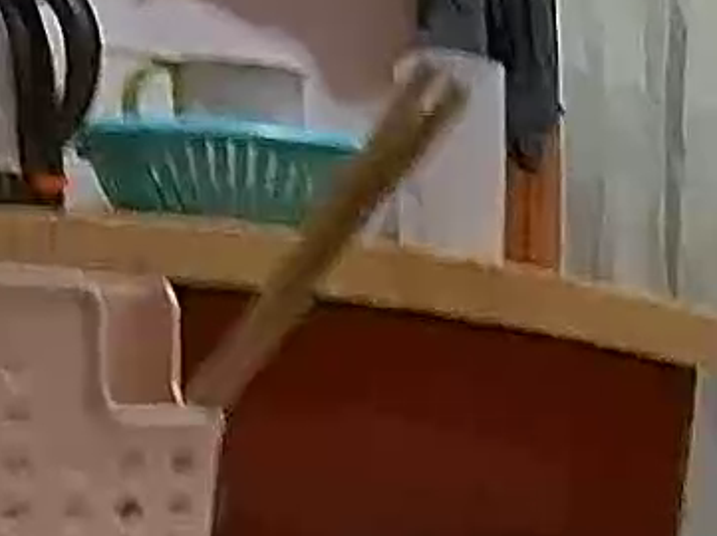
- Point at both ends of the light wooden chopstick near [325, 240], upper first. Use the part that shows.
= [446, 73] and [200, 411]
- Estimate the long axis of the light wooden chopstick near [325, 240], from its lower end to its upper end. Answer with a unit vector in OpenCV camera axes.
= [0.60, -0.79, -0.10]
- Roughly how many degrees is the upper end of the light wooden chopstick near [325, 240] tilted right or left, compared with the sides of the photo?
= 36° right
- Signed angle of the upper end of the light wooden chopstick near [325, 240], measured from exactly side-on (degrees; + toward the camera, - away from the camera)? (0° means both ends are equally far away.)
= 6
